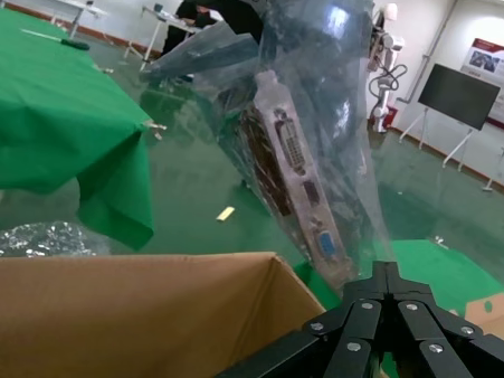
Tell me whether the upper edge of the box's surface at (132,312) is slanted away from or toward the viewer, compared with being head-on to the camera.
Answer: toward
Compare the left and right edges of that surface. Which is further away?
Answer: right
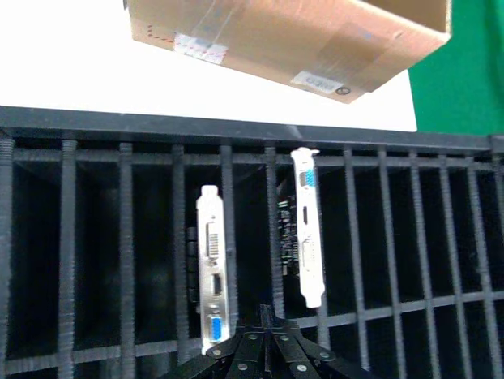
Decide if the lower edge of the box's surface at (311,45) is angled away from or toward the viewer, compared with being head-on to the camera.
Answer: away
